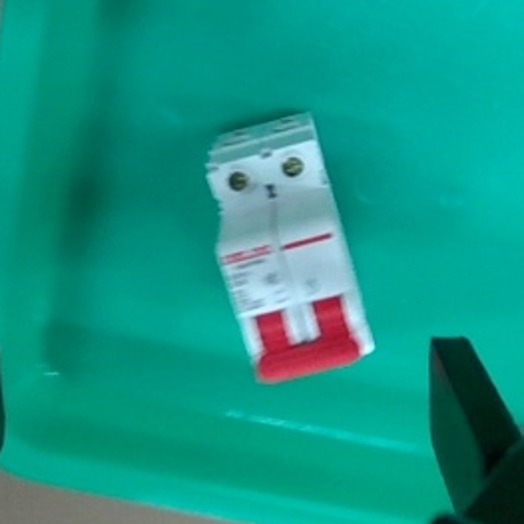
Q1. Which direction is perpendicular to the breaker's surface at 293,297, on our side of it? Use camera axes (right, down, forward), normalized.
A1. (-0.06, 0.29, -0.95)

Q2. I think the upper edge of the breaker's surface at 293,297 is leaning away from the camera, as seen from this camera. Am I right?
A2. no

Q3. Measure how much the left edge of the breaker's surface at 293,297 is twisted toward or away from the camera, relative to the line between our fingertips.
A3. away from the camera by 4 deg

